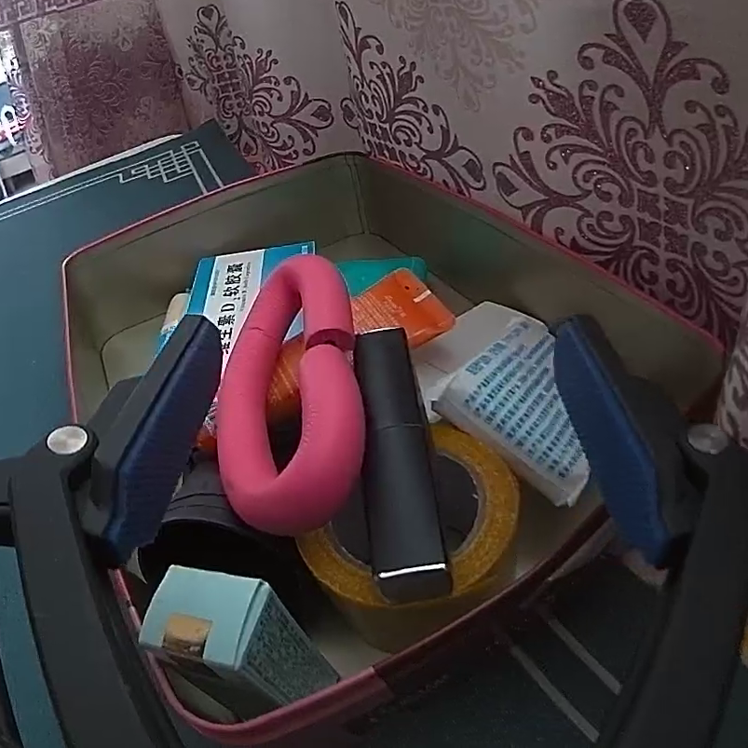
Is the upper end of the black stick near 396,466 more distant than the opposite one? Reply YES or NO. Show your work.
Ends: upper 380,328; lower 413,602
Axis, lower to upper (right, down, forward): [-0.06, -0.72, 0.70]
Result: YES
